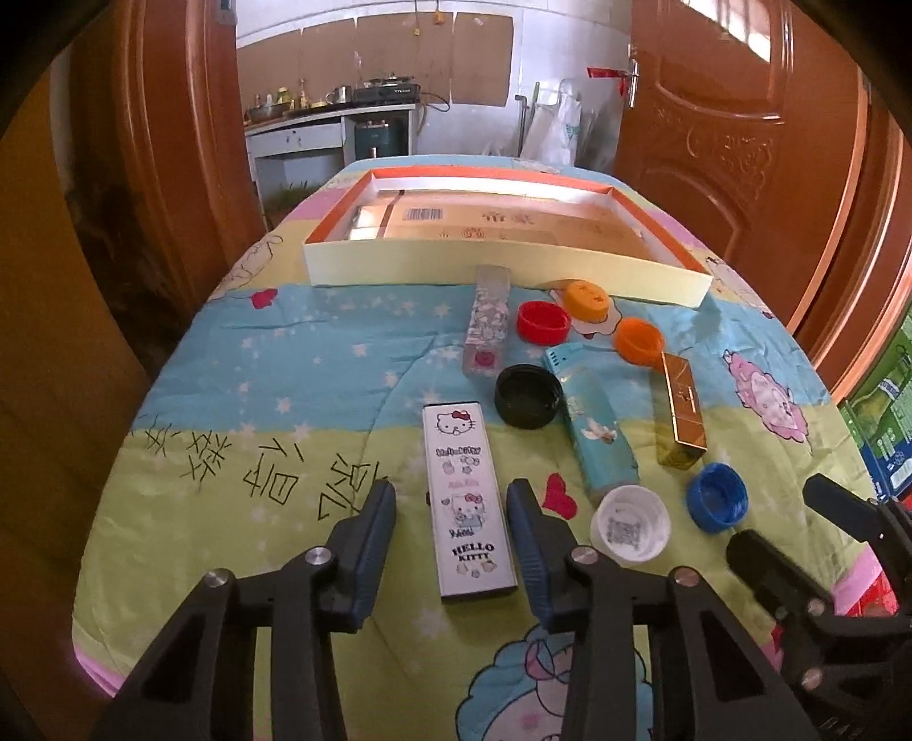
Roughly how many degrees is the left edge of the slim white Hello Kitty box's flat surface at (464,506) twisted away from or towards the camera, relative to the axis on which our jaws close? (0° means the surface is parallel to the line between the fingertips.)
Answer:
1° towards the camera
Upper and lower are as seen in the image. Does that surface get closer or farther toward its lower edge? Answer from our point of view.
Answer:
closer
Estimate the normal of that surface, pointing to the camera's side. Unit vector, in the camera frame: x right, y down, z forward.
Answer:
x=0.03, y=-0.71, z=-0.70
